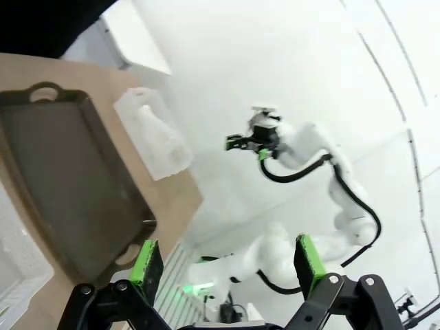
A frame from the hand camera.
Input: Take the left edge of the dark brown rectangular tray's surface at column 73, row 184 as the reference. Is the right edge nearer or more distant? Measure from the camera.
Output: more distant
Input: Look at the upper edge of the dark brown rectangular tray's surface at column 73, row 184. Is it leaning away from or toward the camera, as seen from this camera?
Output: away from the camera
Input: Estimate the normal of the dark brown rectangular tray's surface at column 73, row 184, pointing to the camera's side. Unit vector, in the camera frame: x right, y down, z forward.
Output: [0.86, -0.45, -0.25]
